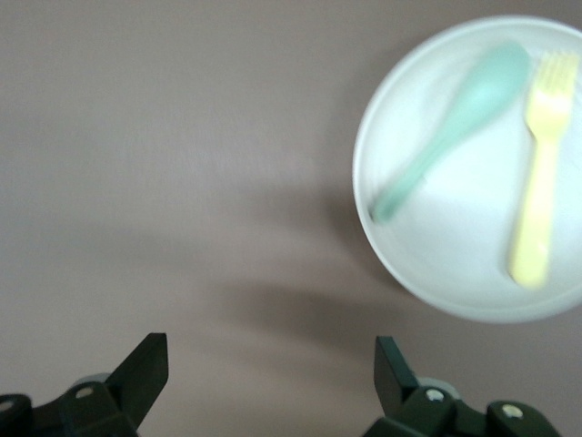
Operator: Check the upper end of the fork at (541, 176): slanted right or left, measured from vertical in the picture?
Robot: Right
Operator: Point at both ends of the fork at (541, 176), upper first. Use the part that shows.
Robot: (561, 51) and (524, 287)
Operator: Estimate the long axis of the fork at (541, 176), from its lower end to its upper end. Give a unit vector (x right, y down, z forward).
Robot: x=0.11, y=-0.99, z=-0.05
